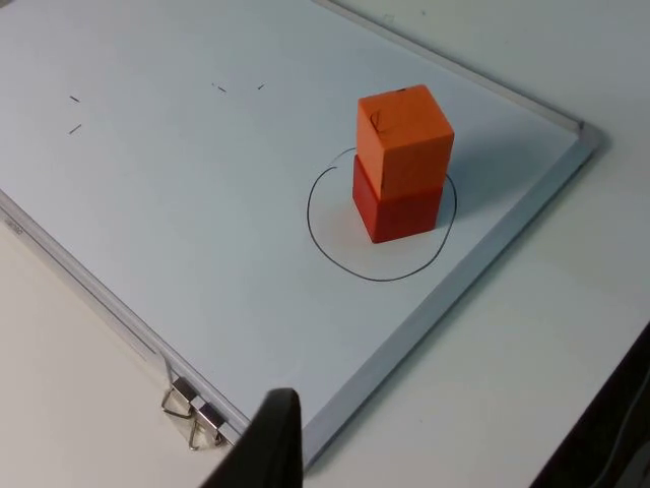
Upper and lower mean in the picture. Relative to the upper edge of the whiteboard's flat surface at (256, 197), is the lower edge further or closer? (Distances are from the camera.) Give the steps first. Normal (right, down, forward): x=-0.02, y=-0.60, z=-0.80
Result: closer
